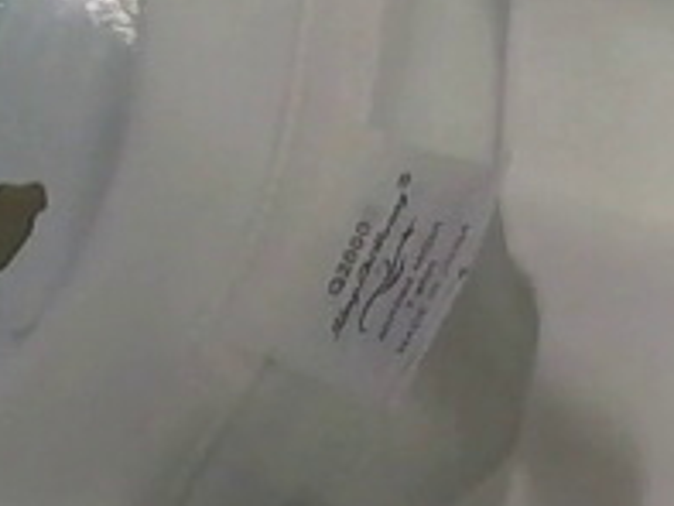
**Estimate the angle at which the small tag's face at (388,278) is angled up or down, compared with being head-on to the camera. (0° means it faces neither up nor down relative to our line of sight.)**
down by 3°

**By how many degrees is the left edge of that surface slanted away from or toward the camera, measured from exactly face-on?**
toward the camera by 7°

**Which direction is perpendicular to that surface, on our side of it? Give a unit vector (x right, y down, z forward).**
x=0.09, y=0.03, z=-1.00

